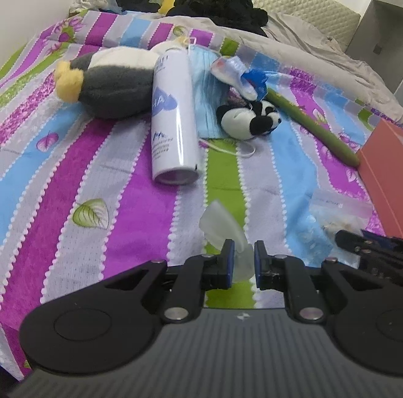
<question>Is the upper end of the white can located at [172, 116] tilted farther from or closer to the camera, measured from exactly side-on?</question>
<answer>Farther.</answer>
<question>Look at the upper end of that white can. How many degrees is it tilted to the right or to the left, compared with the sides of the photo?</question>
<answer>Left by 3°.</answer>
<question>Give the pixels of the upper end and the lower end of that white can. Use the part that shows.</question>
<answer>[171, 48] and [178, 184]</answer>
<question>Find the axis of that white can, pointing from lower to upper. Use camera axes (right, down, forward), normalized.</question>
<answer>x=-0.15, y=-0.95, z=0.26</answer>
